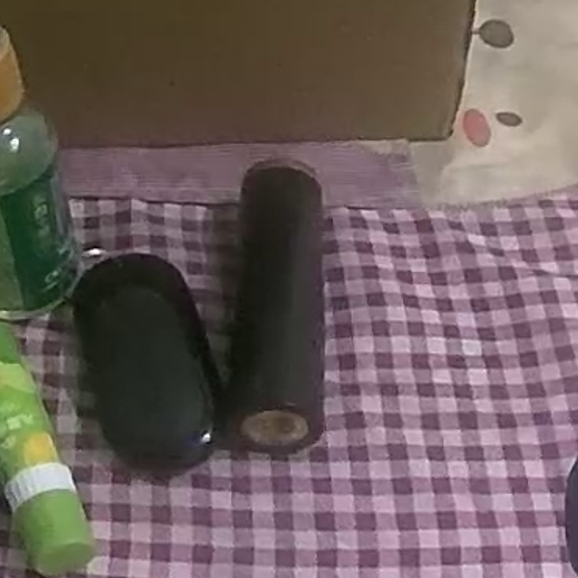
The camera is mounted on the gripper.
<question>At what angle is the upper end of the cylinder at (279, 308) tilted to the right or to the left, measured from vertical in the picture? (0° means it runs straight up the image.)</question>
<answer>To the right by 1 deg.</answer>
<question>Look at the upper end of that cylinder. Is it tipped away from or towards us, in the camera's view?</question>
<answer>Away from us.</answer>
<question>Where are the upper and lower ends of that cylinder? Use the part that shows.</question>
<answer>(282, 163) and (275, 454)</answer>
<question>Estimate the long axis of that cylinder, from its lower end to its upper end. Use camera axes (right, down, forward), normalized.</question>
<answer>x=0.01, y=-0.79, z=0.61</answer>
